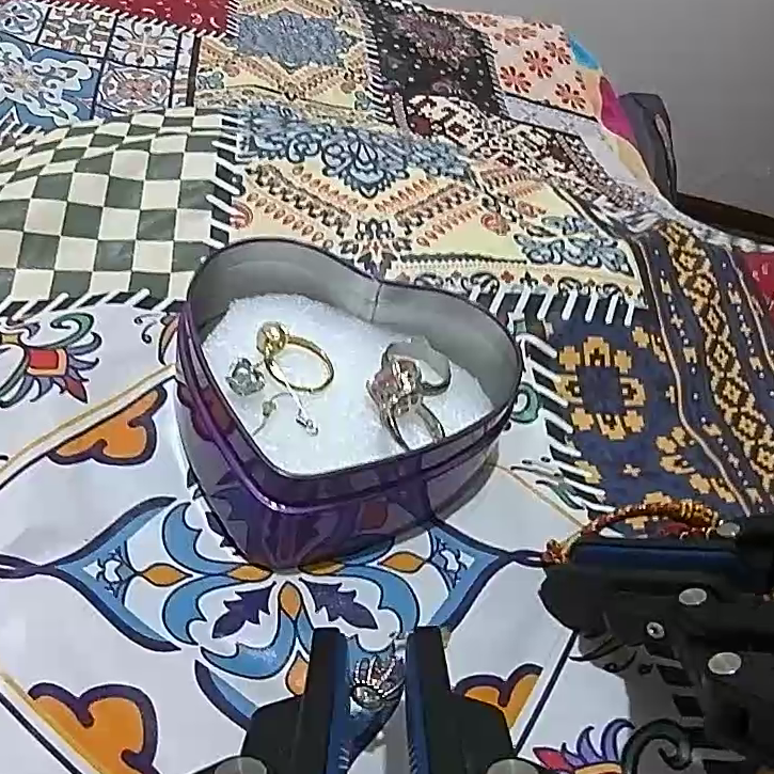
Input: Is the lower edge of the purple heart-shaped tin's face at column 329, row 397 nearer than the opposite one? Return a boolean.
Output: True
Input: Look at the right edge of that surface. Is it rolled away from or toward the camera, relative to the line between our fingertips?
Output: Away.
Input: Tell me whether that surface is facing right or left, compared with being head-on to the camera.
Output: Right.
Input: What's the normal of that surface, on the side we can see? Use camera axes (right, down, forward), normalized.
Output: (0.22, -0.74, -0.64)
